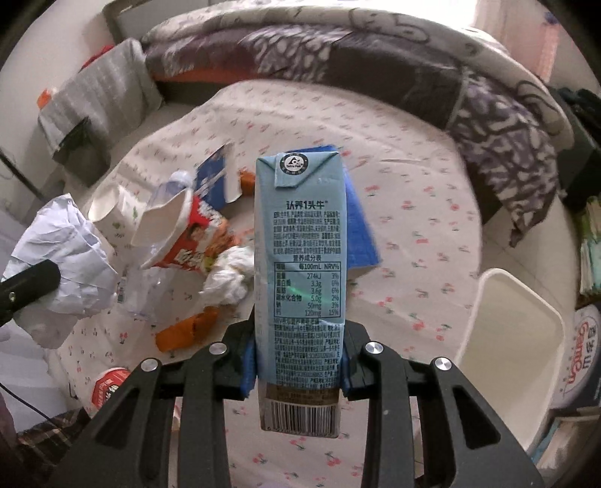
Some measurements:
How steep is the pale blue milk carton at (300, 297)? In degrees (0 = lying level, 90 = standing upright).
20°
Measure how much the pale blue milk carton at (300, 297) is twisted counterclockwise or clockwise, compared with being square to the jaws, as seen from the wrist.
0°
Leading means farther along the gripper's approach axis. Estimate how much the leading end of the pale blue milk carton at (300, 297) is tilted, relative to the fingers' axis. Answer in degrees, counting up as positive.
71
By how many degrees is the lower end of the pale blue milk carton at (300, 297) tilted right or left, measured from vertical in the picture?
0°
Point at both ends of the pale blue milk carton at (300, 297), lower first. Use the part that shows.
(299, 439) and (299, 151)
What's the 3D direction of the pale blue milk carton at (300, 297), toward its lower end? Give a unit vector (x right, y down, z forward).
(0.00, 1.00, -0.10)
